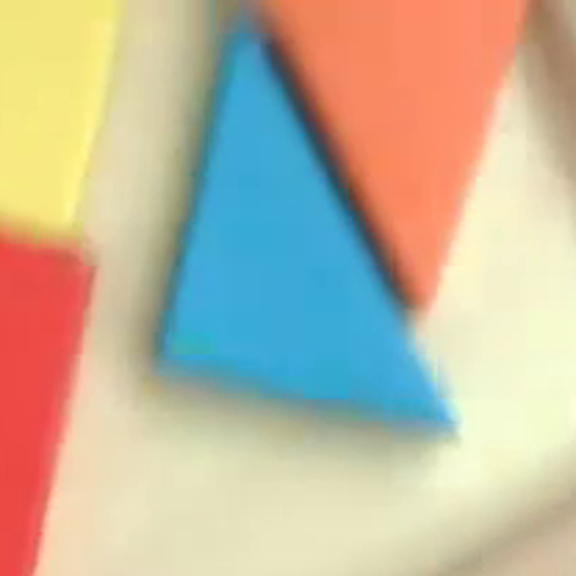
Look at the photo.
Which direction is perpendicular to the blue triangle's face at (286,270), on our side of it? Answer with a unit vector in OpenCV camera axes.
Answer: (0.11, 0.03, -0.99)
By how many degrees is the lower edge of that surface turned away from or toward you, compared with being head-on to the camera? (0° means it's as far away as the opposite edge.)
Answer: 1° away
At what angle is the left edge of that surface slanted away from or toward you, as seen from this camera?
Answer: 6° toward
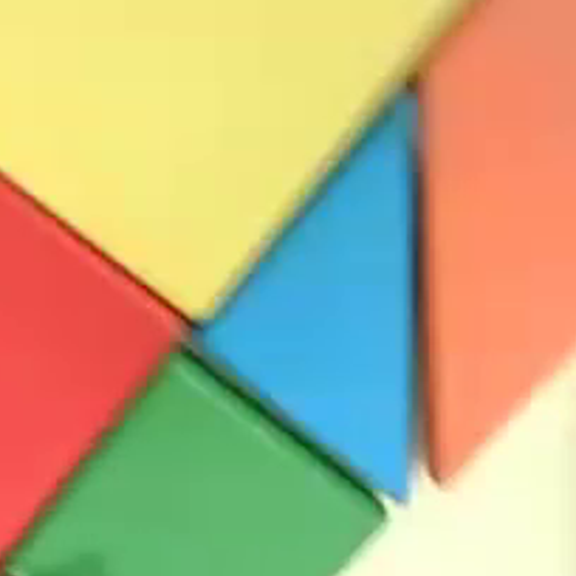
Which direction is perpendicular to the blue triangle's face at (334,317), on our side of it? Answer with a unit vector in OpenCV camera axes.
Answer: (0.11, 0.17, -0.98)
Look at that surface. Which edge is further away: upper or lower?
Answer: Lower
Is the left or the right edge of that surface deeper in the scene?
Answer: Right
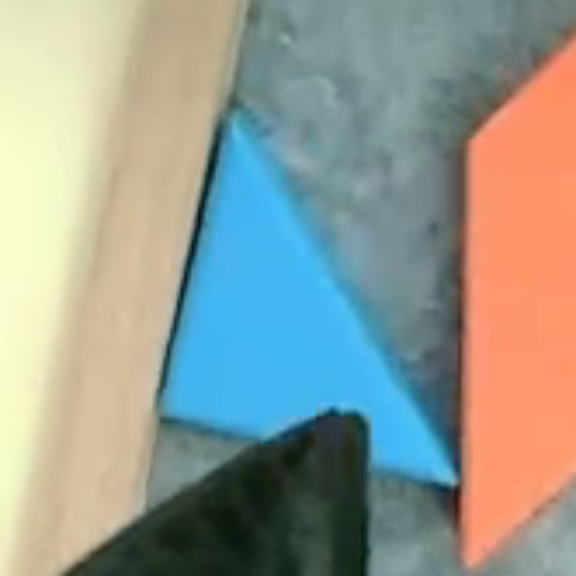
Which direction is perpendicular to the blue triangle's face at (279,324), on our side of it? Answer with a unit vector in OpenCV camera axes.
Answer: (-0.13, 0.19, -0.97)
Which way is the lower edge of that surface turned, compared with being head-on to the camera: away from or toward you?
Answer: Away
